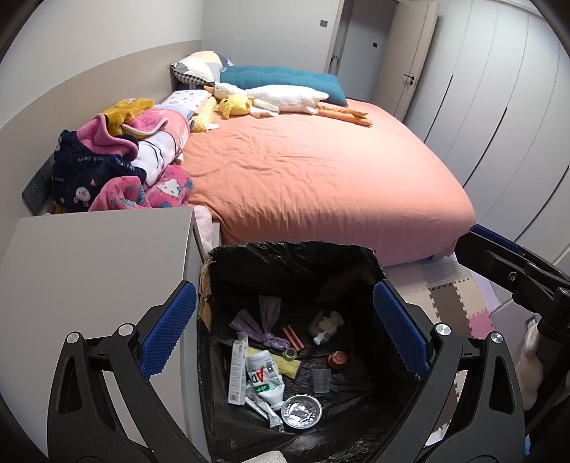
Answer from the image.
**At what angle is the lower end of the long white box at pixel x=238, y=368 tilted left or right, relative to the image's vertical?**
4 degrees left.

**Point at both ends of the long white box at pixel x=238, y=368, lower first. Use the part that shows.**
x=236, y=404 and x=240, y=332

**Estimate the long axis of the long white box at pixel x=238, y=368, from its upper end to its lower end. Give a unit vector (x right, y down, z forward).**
[-0.02, 0.80, -0.60]

